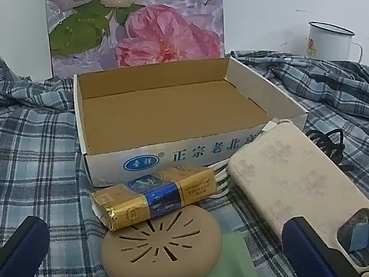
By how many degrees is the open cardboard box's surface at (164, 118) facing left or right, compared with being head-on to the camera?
right by 1 deg
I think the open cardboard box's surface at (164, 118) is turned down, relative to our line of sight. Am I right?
no
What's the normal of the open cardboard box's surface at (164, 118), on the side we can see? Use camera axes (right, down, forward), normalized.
x=0.05, y=-0.80, z=-0.59
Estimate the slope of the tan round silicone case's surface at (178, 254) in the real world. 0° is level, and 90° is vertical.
15 deg
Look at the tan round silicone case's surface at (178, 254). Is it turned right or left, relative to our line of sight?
left
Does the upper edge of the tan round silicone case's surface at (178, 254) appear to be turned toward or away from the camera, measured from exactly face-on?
away
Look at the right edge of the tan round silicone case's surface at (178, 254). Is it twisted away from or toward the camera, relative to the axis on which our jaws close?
toward
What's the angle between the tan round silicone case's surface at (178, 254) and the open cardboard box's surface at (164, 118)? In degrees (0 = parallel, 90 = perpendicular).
17 deg
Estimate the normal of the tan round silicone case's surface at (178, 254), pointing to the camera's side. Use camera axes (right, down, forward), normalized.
x=-0.17, y=-0.89, z=-0.42
